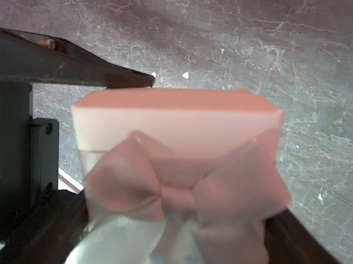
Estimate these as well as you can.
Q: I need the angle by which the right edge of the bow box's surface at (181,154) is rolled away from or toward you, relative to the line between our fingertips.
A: 4° toward
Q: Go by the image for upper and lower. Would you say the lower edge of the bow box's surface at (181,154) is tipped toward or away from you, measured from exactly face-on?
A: away
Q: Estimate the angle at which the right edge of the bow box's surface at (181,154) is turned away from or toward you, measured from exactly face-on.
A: 2° toward
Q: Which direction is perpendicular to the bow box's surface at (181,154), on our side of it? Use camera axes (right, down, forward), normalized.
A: (-0.05, 0.22, -0.97)
